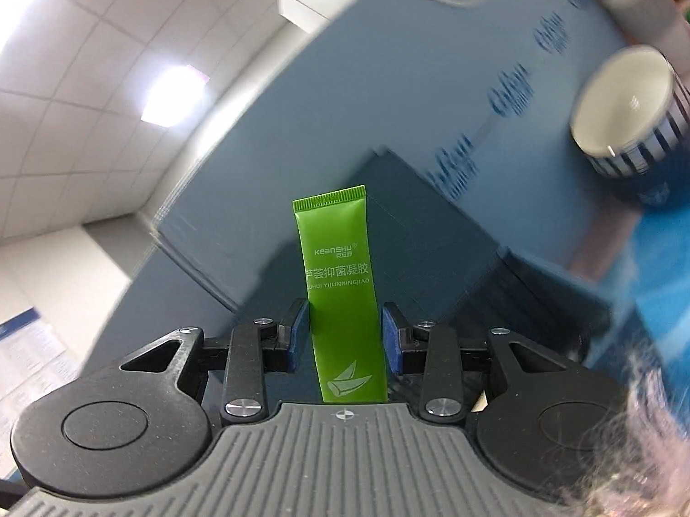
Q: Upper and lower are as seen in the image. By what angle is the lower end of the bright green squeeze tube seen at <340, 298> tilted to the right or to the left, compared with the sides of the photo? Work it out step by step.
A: Ends: lower <358, 405>; upper <324, 190>
Result: 9° right
